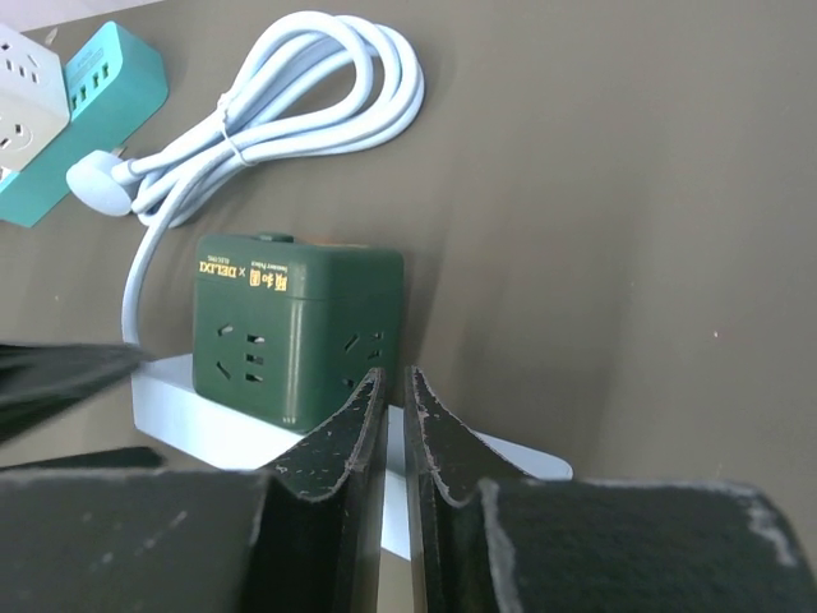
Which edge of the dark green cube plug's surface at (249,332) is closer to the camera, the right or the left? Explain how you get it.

Normal (right, down, forward): (-0.49, 0.05, -0.87)
Result: right

